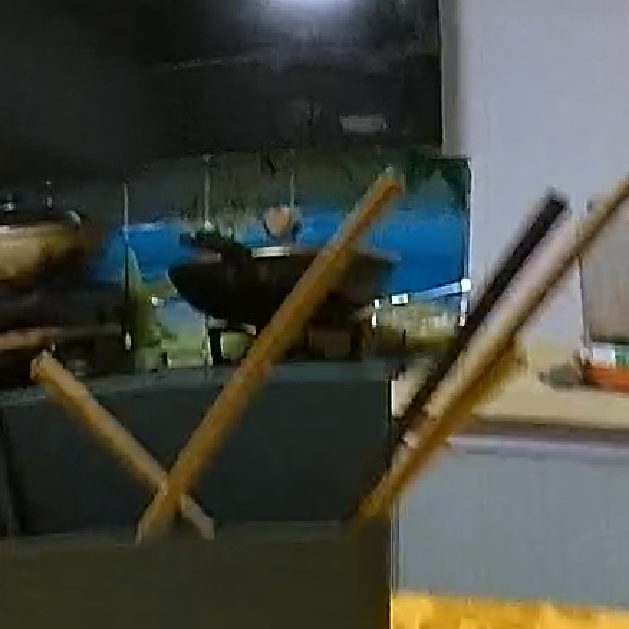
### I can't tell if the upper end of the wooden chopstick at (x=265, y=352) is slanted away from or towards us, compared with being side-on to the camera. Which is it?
Towards.

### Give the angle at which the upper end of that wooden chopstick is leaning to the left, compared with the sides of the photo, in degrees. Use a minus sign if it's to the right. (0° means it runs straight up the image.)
-35

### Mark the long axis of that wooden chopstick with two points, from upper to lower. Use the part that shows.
(x=399, y=175) and (x=143, y=539)

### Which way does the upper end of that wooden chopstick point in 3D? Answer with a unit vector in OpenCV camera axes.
x=0.54, y=-0.80, z=-0.25

